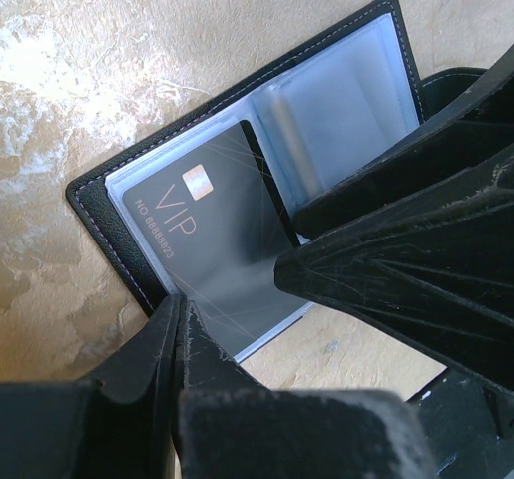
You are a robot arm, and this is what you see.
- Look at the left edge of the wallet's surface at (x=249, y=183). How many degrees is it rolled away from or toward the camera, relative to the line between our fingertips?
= Toward by 20°.
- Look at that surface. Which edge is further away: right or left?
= Right.
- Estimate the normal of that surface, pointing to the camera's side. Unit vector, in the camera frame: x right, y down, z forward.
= (0.49, 0.19, -0.85)
